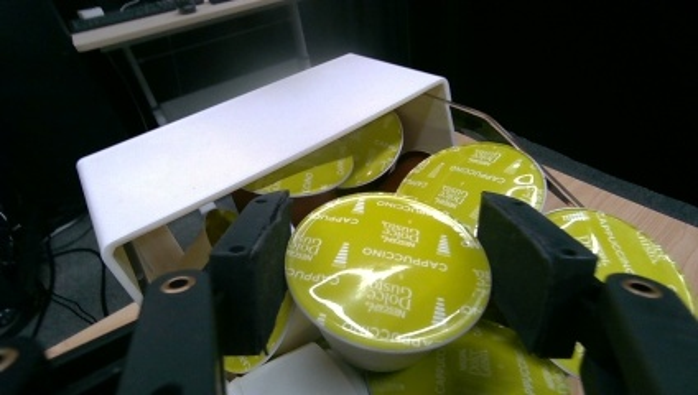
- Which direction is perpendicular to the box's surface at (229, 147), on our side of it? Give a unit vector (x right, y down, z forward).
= [-0.11, -0.76, -0.64]
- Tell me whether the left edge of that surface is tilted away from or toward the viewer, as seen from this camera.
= away
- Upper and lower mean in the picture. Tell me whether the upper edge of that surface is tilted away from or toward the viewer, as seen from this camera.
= away
